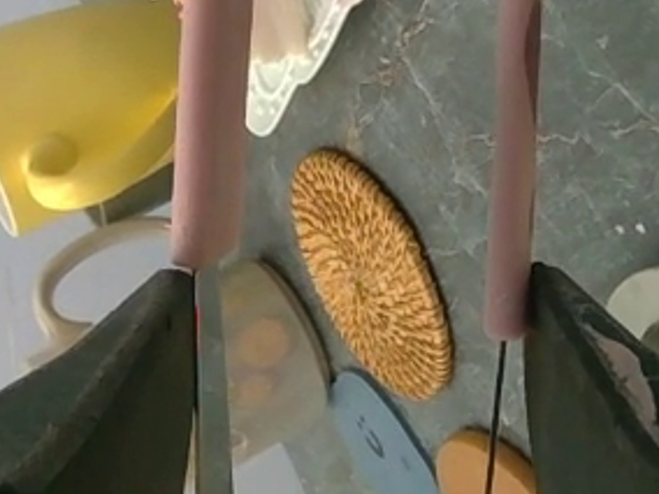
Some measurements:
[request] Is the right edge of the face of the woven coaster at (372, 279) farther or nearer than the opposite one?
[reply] nearer
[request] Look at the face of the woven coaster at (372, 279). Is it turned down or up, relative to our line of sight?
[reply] down
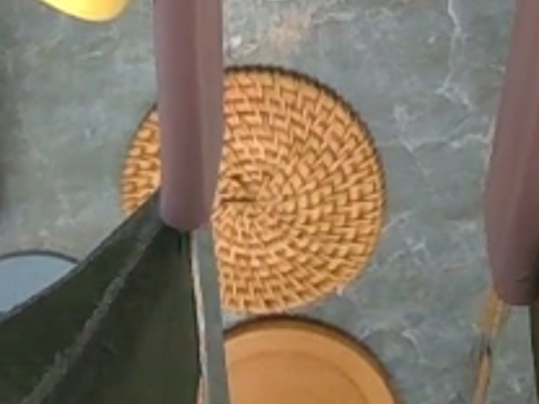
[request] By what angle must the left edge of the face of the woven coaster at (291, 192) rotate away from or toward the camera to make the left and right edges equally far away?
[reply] turn it toward the camera by 4°
